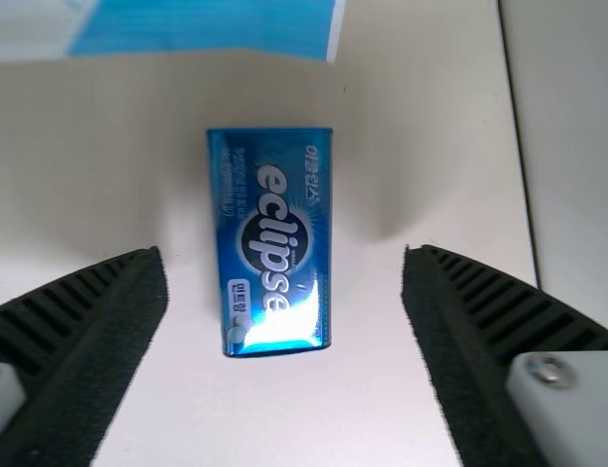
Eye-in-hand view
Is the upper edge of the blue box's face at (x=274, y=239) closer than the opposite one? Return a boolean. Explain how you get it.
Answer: Normal (right, down, forward): x=0.16, y=0.25, z=-0.96
Result: true
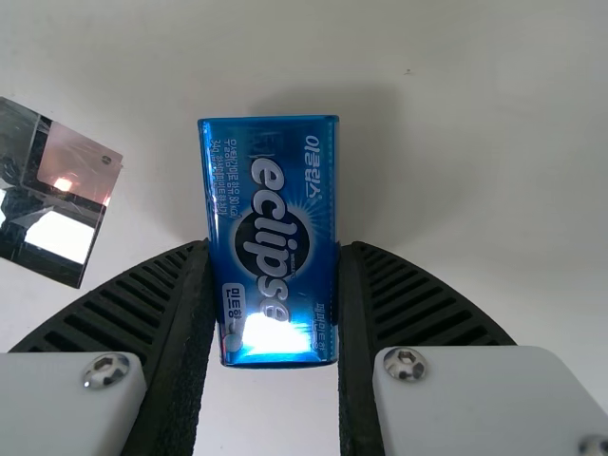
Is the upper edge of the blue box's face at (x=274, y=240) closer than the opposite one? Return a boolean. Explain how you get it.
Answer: Normal (right, down, forward): x=0.00, y=0.23, z=-0.97
Result: true
